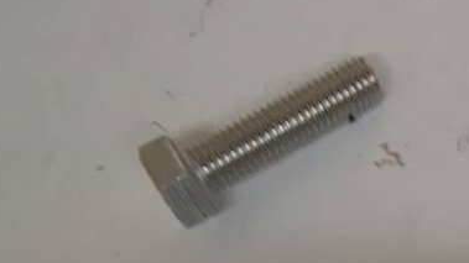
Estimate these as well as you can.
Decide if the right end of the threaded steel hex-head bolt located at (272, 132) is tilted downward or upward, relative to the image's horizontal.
Upward.
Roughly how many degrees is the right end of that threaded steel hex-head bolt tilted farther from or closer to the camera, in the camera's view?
Farther from the camera by 3°.
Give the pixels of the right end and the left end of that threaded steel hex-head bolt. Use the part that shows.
(379, 70) and (160, 197)
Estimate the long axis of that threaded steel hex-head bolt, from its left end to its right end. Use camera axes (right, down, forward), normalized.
[0.86, -0.51, 0.01]
